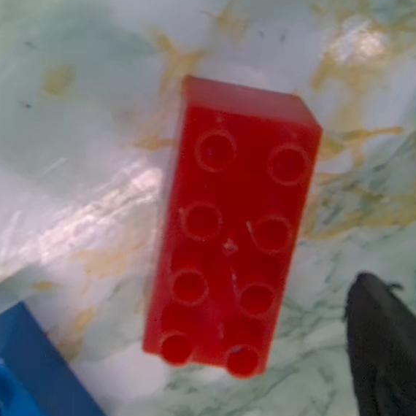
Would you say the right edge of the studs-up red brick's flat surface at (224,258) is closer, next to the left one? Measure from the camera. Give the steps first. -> Normal (right, down, forward): [0.13, 0.49, -0.86]
Result: no
